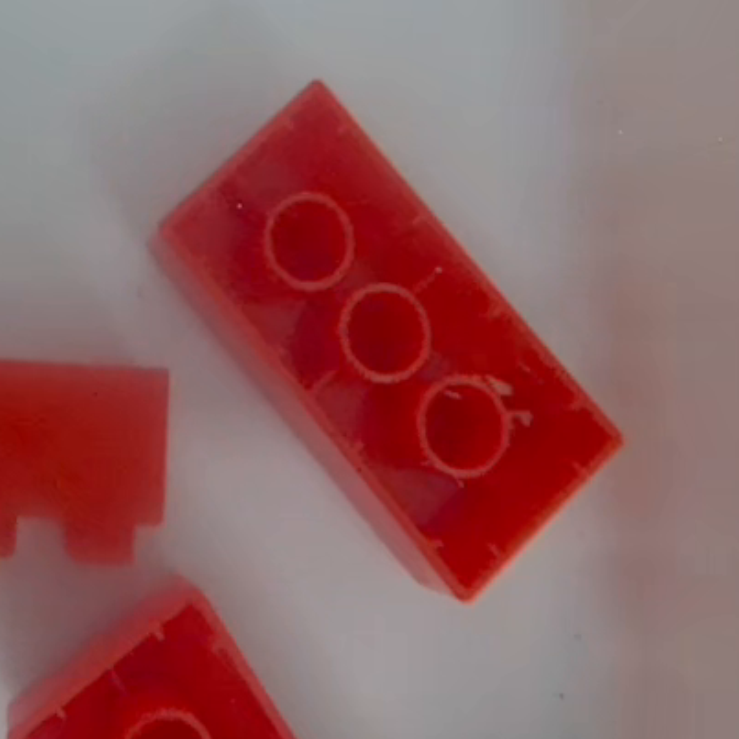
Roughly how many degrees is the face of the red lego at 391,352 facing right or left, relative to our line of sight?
14° right
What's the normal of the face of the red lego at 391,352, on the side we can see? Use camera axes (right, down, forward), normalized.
(0.23, 0.03, -0.97)
